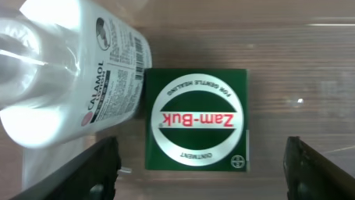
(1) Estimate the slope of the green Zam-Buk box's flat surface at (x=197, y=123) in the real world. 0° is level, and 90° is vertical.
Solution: 1 degree
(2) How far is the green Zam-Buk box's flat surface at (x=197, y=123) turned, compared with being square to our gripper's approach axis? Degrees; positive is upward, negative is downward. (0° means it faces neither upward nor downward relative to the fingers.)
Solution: 32
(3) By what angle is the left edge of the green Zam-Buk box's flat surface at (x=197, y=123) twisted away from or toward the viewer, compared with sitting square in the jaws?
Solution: away by 2 degrees
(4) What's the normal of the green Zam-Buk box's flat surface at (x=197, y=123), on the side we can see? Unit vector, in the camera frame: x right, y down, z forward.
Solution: (-0.13, 0.06, -0.99)
